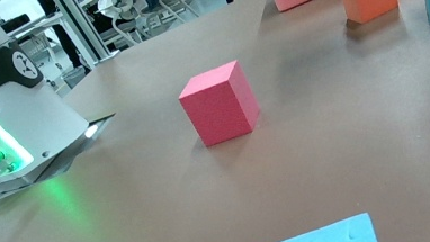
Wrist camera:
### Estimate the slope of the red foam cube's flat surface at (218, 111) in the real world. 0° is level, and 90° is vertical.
89°

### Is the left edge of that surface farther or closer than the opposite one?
farther

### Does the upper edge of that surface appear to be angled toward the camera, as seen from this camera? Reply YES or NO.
YES

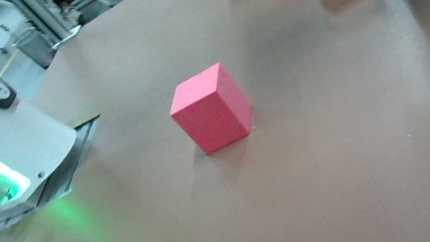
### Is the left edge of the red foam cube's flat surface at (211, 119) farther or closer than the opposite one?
farther

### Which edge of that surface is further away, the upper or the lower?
lower

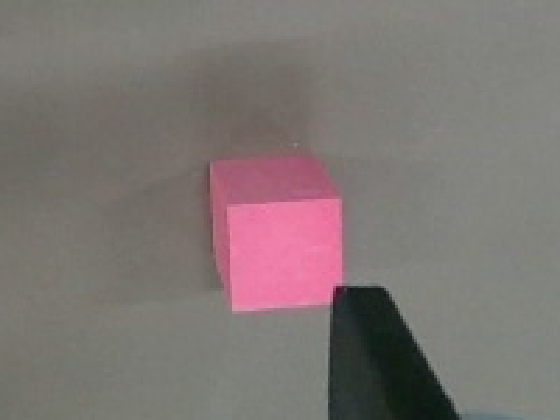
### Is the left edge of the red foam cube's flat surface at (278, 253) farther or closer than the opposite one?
closer

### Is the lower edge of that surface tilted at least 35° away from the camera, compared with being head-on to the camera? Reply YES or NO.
NO

